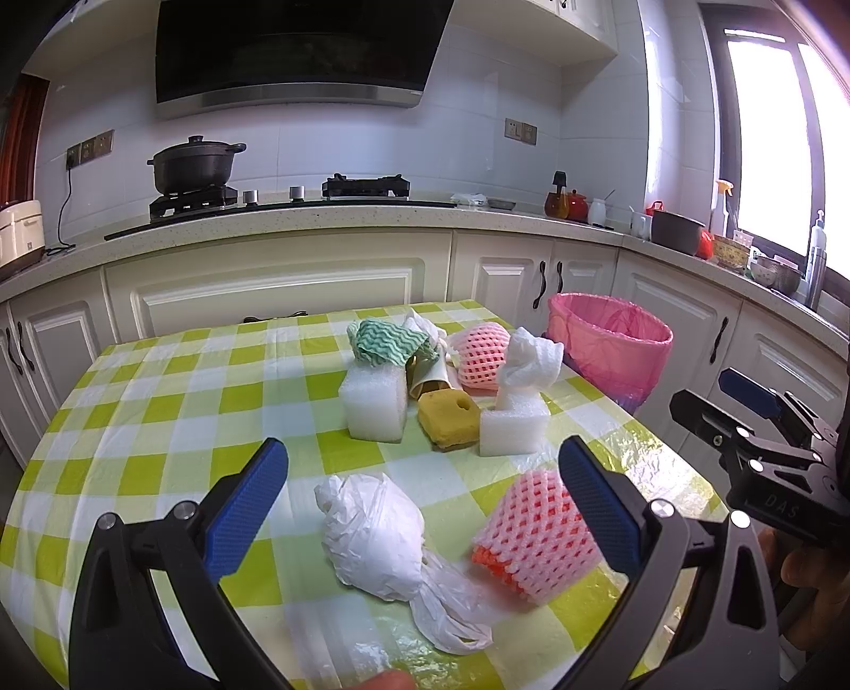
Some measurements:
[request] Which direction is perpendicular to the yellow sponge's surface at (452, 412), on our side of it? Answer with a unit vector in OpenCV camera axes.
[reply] (0.00, -0.89, -0.46)
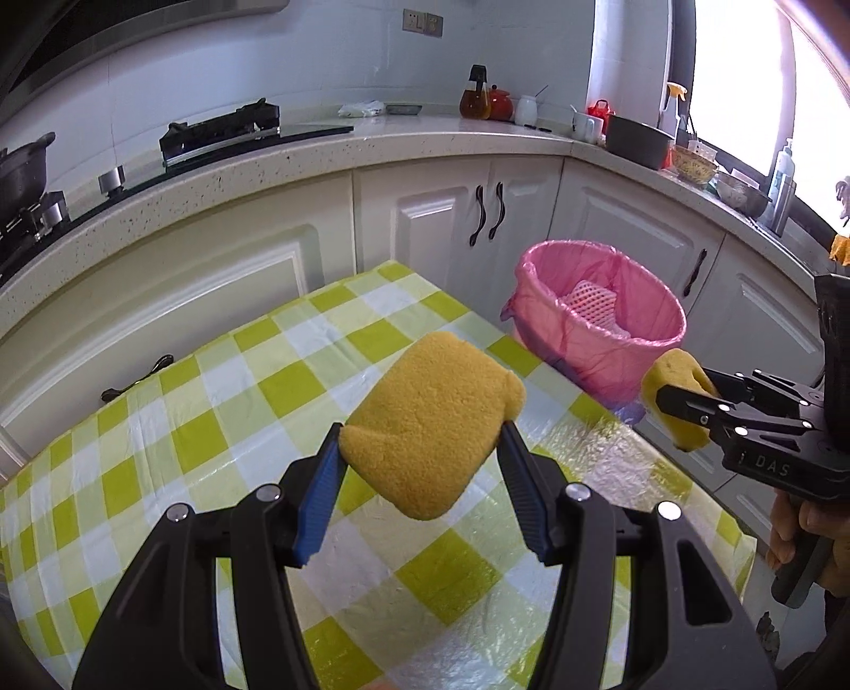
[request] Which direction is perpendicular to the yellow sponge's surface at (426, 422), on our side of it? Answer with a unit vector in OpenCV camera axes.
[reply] (0.00, -0.53, -0.85)
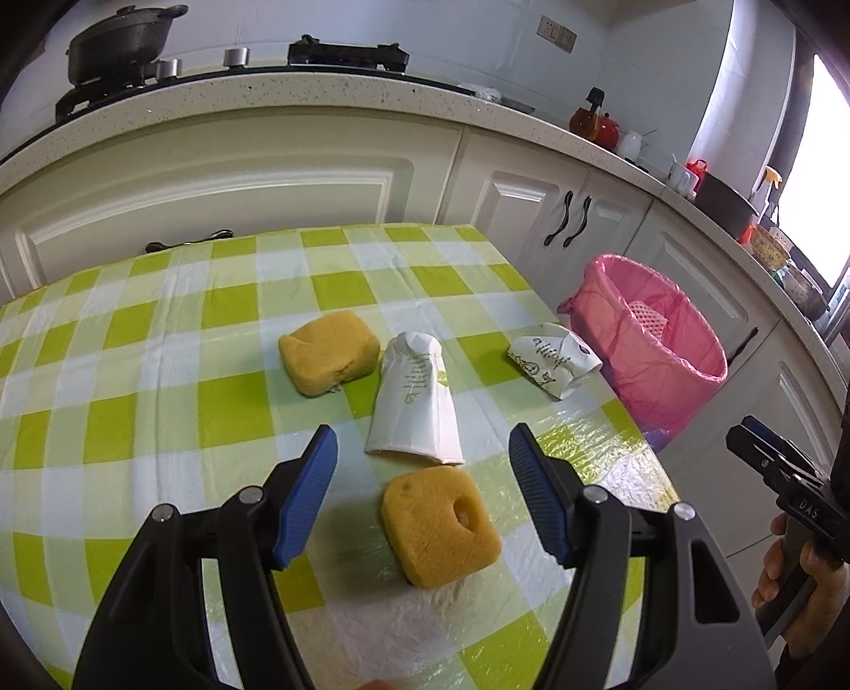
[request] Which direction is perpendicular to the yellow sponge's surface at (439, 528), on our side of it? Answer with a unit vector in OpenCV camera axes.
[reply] (0.19, -0.68, -0.71)
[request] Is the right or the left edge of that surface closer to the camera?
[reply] left
